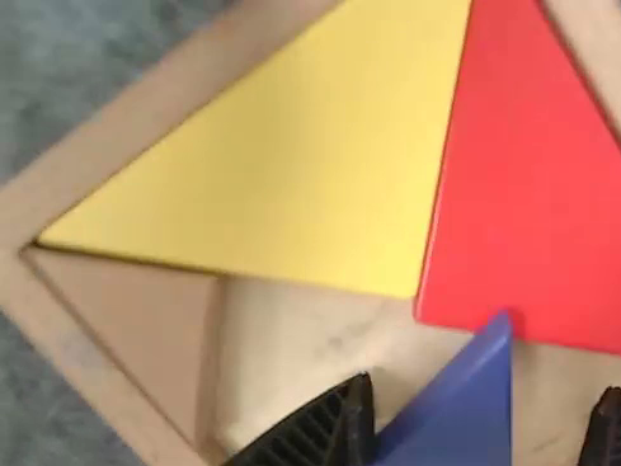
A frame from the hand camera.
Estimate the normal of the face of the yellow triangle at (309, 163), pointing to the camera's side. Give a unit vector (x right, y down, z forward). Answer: x=-0.11, y=0.09, z=-0.99
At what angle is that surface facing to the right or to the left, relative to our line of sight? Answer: 6° to the left.
